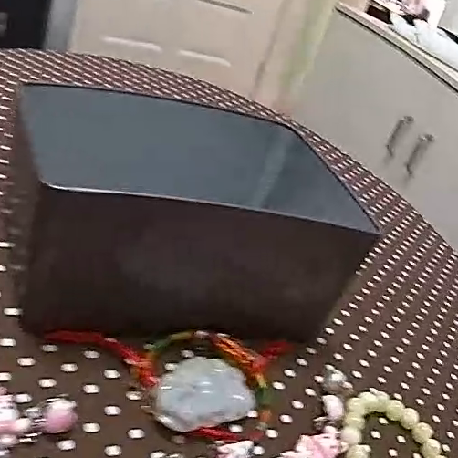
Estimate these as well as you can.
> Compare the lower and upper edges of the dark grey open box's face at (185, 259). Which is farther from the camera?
Lower
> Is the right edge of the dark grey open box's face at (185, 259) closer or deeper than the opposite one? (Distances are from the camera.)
Deeper
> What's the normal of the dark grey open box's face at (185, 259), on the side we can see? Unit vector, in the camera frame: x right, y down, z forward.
[0.34, 0.60, -0.72]
